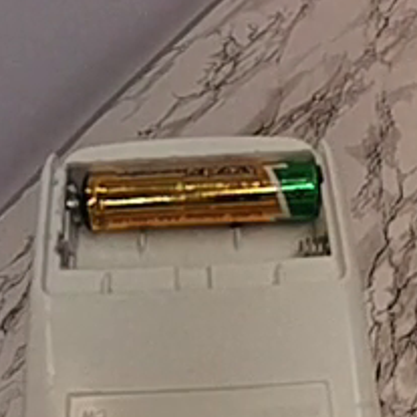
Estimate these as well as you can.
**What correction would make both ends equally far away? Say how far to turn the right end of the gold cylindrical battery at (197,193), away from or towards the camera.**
Turn it 1° away from the camera.

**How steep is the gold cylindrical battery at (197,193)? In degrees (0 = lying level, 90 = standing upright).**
21°.

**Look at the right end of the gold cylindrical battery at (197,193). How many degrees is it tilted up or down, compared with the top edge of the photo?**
3° up.

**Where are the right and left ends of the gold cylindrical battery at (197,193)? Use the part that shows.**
(321,186) and (73,200)

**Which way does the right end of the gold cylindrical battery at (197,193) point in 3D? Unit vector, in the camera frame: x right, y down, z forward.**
(1.00, -0.06, 0.00)

